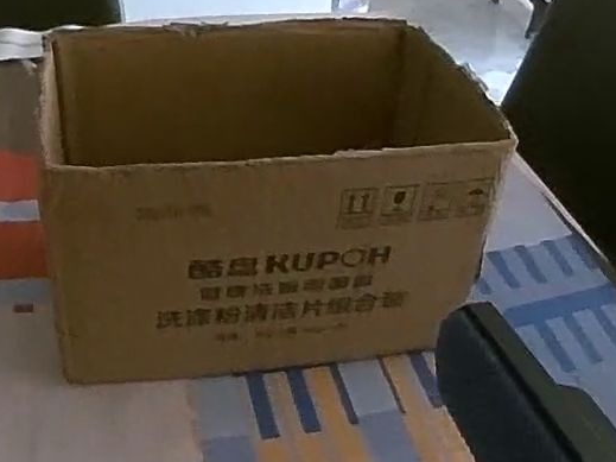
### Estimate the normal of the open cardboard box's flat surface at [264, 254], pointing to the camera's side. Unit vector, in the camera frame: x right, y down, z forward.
x=0.24, y=0.64, z=-0.73

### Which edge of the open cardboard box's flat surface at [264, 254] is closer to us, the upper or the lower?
Upper

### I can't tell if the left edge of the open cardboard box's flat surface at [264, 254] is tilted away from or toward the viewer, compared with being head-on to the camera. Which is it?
Toward

